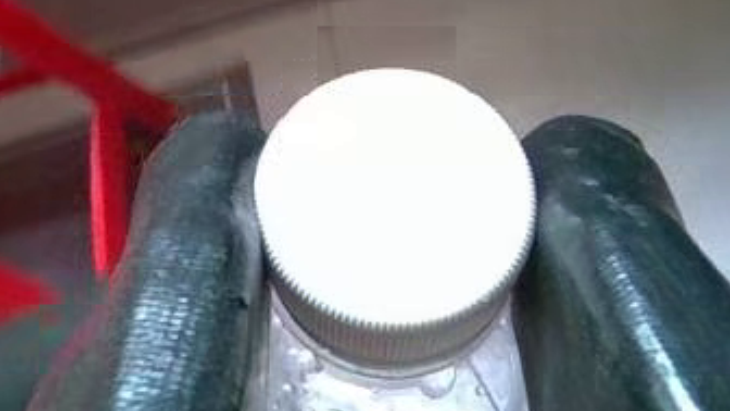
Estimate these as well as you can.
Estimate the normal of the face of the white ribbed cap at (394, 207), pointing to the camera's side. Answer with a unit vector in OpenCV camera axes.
[-0.03, -0.49, -0.87]
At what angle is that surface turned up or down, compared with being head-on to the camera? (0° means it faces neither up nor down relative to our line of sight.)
29° up
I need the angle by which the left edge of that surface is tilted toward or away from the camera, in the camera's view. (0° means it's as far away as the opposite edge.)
0°
